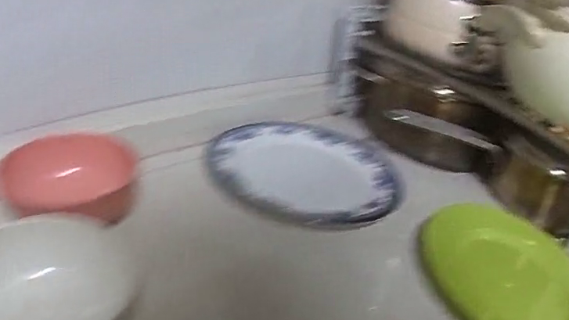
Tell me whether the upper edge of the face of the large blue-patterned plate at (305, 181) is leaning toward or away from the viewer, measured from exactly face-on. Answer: Away
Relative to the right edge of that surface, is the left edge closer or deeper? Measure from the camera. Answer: Closer
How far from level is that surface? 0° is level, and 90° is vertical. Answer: 1°
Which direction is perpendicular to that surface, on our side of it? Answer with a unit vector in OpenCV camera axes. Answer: x=0.16, y=-0.88, z=-0.44
